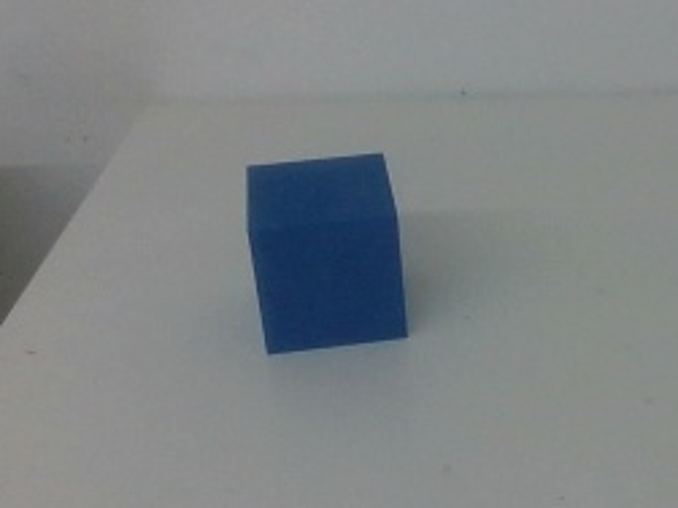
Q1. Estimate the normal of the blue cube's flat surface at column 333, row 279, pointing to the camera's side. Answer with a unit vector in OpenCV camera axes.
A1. (0.10, 0.56, -0.82)

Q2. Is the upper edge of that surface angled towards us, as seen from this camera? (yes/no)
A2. yes

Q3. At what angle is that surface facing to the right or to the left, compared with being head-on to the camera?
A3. right by 7 degrees

